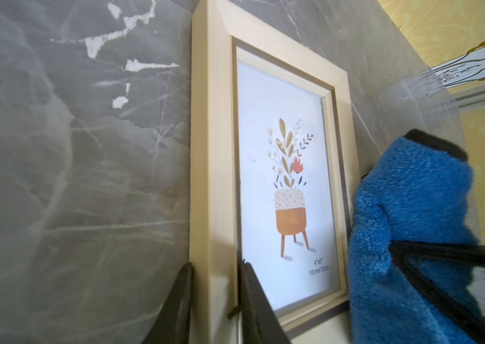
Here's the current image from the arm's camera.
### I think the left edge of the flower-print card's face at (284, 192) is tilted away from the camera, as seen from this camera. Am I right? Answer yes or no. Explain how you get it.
Normal (right, down, forward): [0.61, -0.13, -0.78]
Result: no

